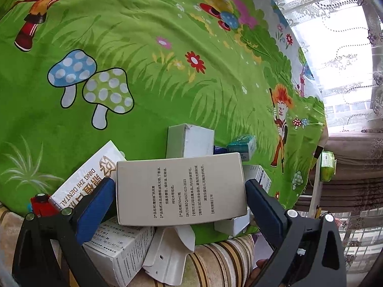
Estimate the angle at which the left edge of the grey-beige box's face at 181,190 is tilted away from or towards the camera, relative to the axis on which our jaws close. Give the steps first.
Normal (right, down, forward): [0.07, -0.33, -0.94]
Line between the fingertips: [1.00, 0.00, 0.09]
Result: Away from the camera by 1°.

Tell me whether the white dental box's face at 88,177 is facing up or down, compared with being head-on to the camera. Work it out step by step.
Normal (right, down, forward): [0.82, -0.40, -0.42]
Result: Up.

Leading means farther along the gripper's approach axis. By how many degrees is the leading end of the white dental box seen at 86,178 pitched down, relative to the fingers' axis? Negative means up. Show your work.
Ends: right 119,148; left 56,208
Axis, left to right (right, down, forward): [0.21, -0.47, 0.86]
Fingers: [-0.09, -0.32, 0.94]
Result: -10

